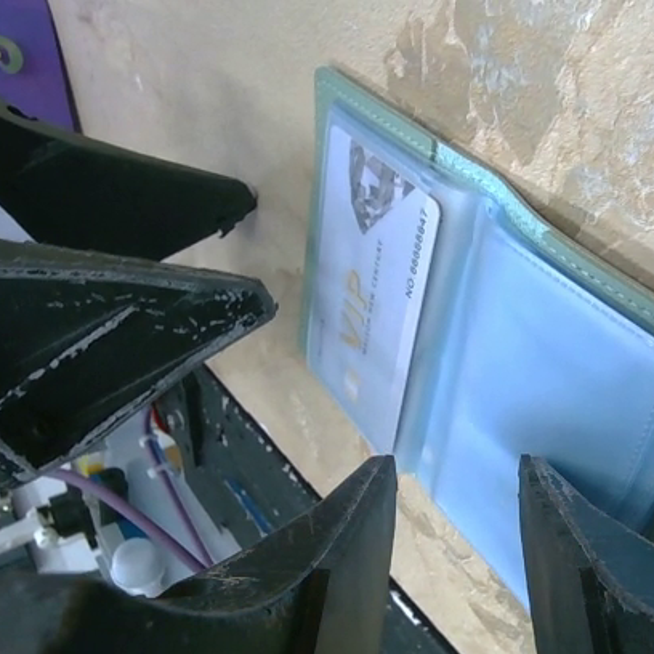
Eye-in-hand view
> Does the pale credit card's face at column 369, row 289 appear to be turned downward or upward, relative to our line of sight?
Down
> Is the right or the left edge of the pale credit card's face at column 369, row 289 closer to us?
Right
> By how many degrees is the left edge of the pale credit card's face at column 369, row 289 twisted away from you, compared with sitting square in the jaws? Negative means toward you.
54
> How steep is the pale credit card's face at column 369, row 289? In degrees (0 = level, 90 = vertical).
5°
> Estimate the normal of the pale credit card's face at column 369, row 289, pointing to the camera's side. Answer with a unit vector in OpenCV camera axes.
[-0.90, 0.18, -0.39]
